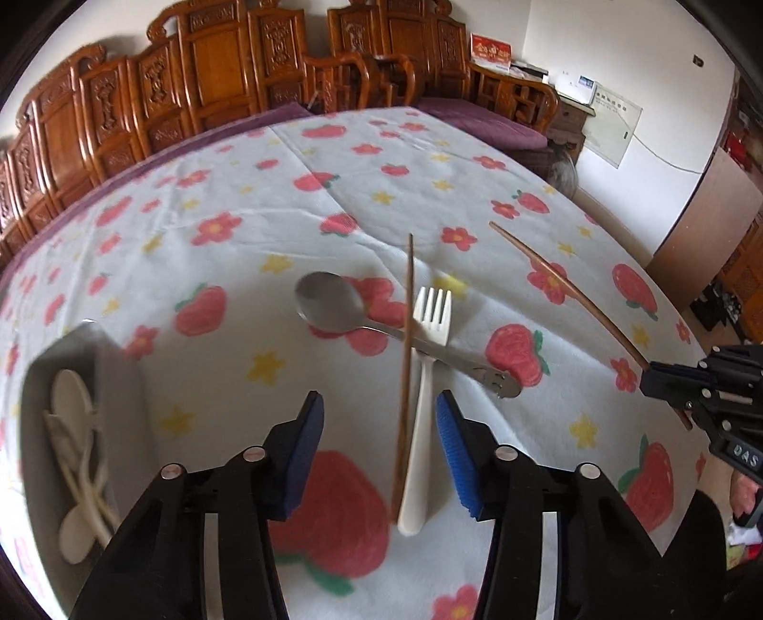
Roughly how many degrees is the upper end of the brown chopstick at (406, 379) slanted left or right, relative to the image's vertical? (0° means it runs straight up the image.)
Right by 3 degrees.
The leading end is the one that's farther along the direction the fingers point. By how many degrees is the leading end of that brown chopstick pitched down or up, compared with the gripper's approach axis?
Up by 41 degrees.
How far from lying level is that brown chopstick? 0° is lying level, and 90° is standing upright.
1 degree.
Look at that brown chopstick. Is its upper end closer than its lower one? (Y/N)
N
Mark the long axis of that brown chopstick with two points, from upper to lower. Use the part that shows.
(411, 234) and (396, 522)
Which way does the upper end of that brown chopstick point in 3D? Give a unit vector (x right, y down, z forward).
(0.08, -0.80, 0.59)
